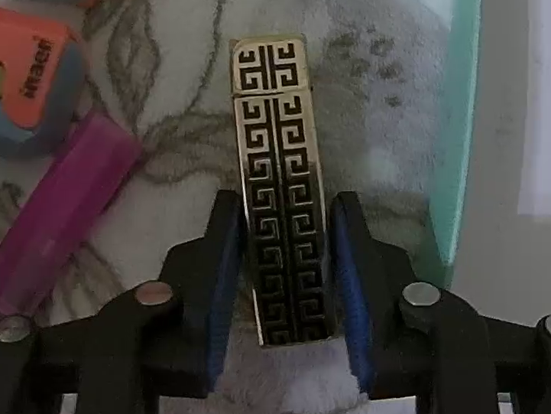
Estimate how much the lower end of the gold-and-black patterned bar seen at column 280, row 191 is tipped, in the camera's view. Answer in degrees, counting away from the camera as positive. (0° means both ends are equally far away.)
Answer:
-2
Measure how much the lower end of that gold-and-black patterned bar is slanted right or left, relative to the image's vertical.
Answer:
5° right
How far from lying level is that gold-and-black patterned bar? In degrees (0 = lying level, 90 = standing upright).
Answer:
1°
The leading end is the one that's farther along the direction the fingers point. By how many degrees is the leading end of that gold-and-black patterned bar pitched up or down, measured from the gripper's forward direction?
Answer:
60° up
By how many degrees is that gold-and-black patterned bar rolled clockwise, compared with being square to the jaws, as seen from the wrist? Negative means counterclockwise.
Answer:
-6
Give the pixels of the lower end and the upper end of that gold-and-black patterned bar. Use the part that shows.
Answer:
column 295, row 345 and column 266, row 35
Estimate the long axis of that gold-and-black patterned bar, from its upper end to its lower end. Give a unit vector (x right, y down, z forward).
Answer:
(0.09, 1.00, 0.01)
